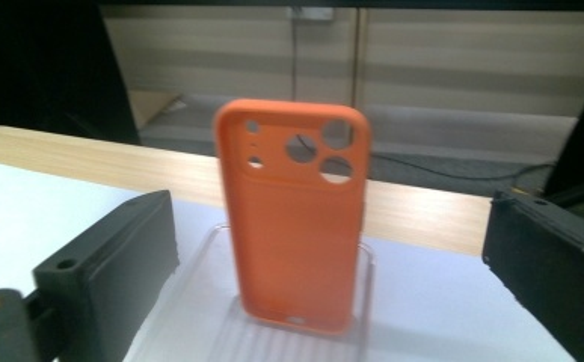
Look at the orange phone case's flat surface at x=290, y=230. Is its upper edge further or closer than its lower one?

closer

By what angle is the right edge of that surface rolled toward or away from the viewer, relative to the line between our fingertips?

toward by 12 deg

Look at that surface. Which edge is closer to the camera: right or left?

right

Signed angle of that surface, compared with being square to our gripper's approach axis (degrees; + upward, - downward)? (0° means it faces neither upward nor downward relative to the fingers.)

-12

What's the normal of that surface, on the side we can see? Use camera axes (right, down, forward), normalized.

x=-0.23, y=0.49, z=-0.84

